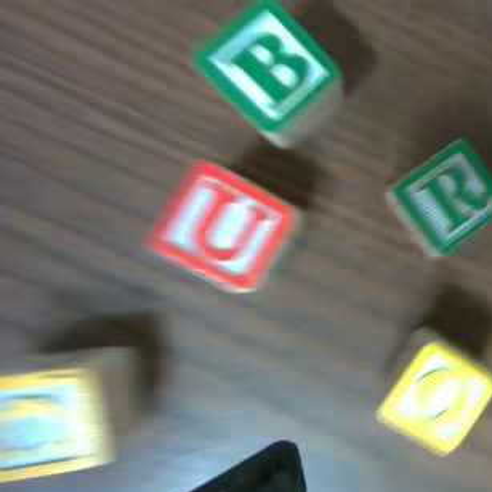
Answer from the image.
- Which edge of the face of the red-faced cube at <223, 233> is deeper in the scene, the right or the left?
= Left.
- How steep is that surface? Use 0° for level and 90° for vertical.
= 1°.
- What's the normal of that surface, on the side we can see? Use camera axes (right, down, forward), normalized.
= (-0.18, 0.03, -0.98)
